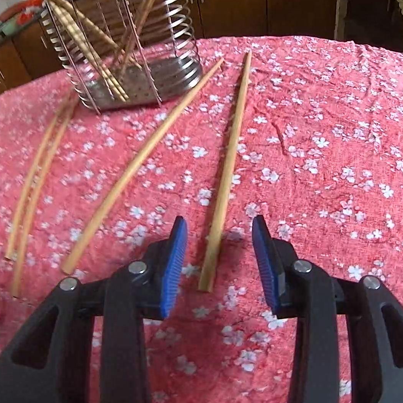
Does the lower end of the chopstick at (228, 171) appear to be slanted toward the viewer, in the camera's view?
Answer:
Yes
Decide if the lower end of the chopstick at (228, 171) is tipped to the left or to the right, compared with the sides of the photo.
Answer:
Left
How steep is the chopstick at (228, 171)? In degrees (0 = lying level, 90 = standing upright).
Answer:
0°
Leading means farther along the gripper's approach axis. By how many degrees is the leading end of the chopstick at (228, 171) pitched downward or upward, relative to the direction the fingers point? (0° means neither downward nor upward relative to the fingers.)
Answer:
39° up
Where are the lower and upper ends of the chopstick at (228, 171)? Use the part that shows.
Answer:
(203, 291) and (250, 50)
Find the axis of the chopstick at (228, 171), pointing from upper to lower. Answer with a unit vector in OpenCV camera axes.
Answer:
[-0.22, 0.87, -0.45]
